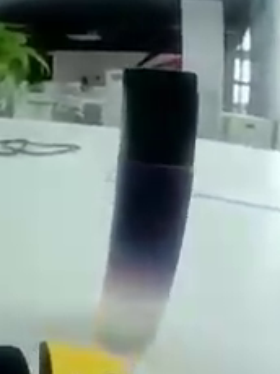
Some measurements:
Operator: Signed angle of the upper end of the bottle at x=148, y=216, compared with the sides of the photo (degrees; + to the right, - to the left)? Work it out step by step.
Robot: Ends: upper x=157, y=69; lower x=121, y=361
Result: 7
